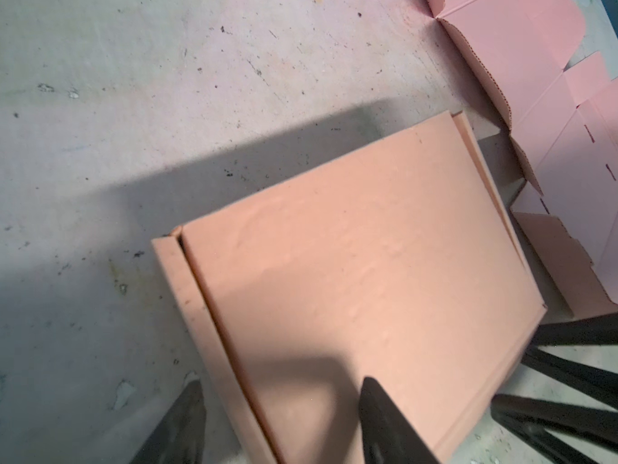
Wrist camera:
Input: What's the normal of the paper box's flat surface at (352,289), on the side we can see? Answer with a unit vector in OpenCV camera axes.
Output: (0.53, -0.20, -0.83)
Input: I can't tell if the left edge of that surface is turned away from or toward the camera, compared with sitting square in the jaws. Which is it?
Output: Toward the camera
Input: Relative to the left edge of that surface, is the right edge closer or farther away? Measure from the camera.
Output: Farther away
